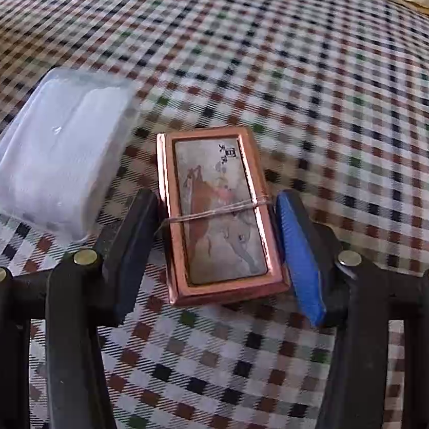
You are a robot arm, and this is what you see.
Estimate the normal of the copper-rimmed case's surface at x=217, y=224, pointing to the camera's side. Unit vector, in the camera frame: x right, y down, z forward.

(0.03, -0.34, -0.94)

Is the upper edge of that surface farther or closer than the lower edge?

farther

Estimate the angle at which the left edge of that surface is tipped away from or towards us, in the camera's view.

2° towards

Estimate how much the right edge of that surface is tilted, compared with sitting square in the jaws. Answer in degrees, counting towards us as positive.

-2

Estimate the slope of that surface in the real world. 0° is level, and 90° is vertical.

3°

